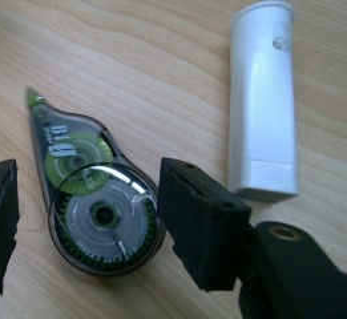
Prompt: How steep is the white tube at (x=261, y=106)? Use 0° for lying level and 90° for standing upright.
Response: 3 deg

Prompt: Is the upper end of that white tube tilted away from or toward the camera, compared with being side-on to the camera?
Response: Away

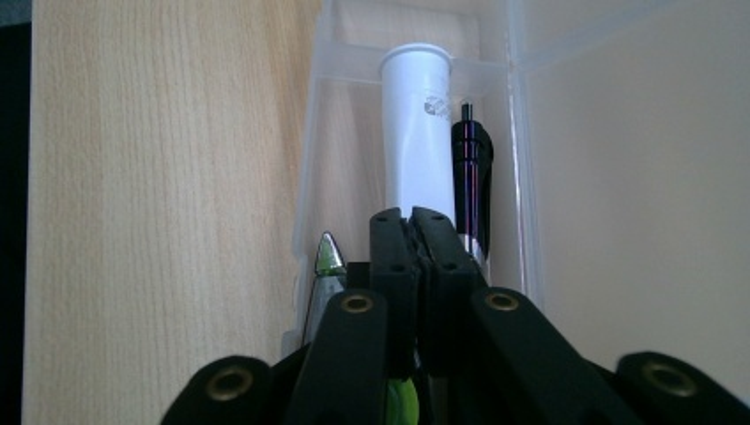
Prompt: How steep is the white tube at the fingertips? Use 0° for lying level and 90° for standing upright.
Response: 8 deg

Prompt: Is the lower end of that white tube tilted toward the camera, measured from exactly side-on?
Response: Yes

